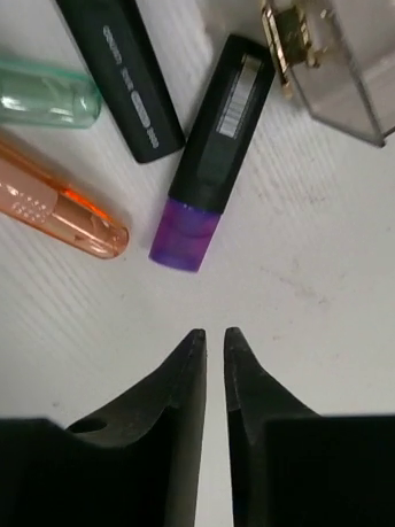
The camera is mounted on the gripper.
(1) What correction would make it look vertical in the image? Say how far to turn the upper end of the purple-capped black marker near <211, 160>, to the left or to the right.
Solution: turn it to the left by 20°
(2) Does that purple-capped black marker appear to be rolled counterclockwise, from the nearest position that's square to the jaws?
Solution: no
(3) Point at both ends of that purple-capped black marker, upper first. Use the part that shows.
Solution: <255, 42> and <172, 266>
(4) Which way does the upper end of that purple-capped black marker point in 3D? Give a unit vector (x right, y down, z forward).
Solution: [0.34, -0.89, -0.30]
